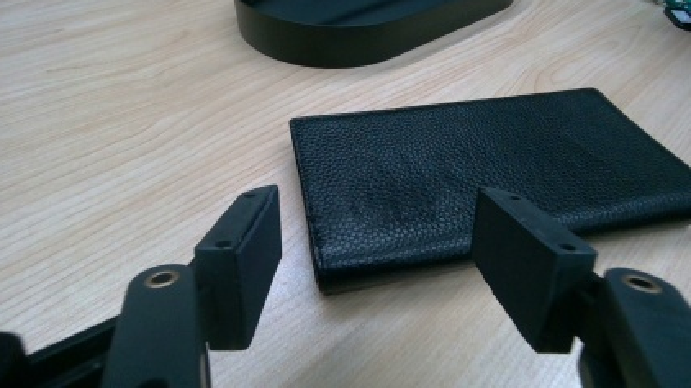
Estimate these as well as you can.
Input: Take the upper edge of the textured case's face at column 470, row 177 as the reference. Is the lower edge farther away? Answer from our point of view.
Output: No.
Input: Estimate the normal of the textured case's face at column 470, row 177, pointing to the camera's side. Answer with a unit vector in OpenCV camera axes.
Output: [0.04, -0.63, -0.77]
